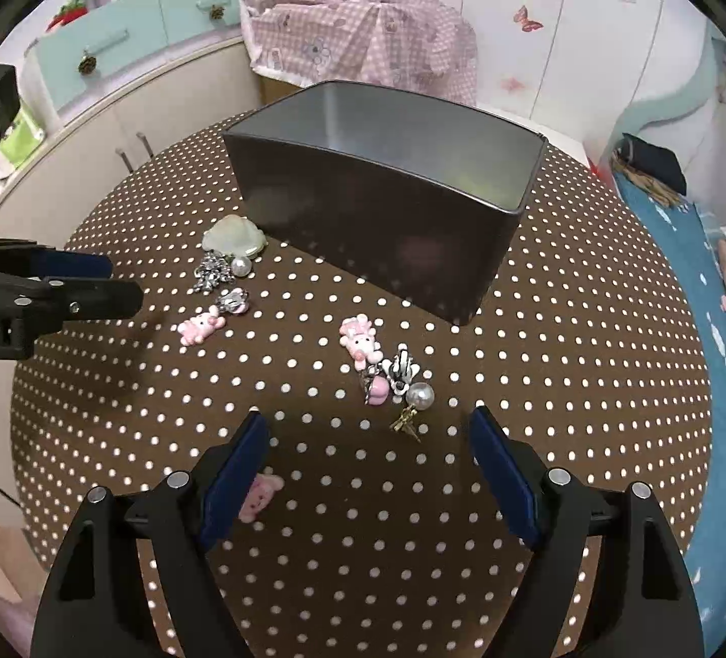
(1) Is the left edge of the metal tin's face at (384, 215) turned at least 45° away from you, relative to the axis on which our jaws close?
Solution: no
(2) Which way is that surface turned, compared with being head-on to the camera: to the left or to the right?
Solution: left
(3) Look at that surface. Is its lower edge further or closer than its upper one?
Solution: further
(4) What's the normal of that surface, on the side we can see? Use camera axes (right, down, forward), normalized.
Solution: x=-0.54, y=0.74, z=-0.41
